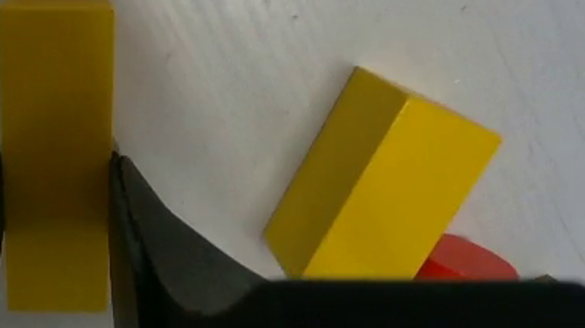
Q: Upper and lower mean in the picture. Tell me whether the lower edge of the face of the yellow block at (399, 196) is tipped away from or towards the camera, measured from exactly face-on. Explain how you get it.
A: Normal (right, down, forward): [0.32, 0.39, -0.86]
Result: Away
